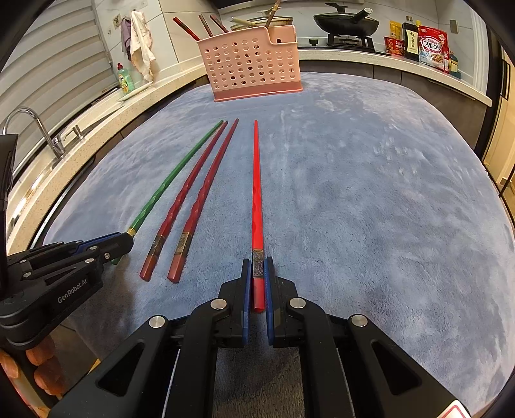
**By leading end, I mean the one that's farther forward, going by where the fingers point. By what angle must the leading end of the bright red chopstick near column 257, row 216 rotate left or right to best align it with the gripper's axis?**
turn it 1 degree right

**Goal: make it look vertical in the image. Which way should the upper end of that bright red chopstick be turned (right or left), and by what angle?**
turn it 1 degree right

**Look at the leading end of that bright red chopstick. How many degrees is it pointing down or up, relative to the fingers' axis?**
34 degrees up

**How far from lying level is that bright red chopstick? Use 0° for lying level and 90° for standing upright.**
2 degrees

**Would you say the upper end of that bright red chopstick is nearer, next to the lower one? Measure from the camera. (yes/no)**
no

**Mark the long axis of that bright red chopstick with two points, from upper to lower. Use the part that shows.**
column 255, row 120 and column 259, row 313

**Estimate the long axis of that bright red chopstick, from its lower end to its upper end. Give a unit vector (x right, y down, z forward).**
(-0.01, -0.73, 0.68)

